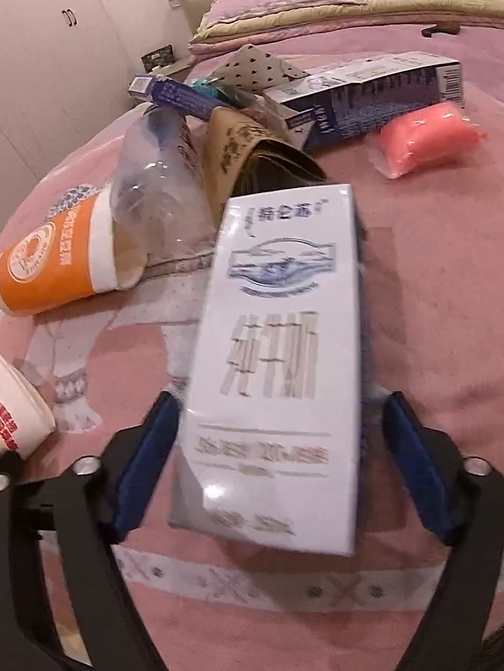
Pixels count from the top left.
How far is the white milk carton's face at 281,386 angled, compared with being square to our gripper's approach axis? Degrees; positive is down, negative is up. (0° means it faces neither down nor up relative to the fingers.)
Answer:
-42
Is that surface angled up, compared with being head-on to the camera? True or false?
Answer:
true
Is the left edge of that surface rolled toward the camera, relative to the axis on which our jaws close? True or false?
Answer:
false
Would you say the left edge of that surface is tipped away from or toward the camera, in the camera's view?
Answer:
away from the camera
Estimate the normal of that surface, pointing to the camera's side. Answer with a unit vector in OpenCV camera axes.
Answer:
(-0.33, -0.39, -0.86)
